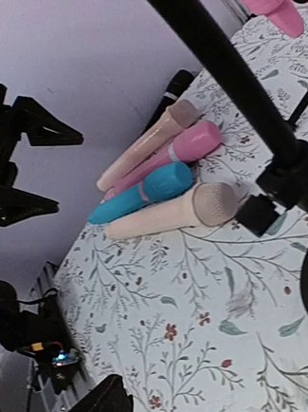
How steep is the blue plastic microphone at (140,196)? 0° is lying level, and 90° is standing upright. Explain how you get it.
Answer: Ends: left (89,221); right (191,172)
Axis, right to left (right, down, forward): x=-0.62, y=0.26, z=0.74
Up: x=-0.70, y=-0.50, z=-0.51
Result: 4 degrees
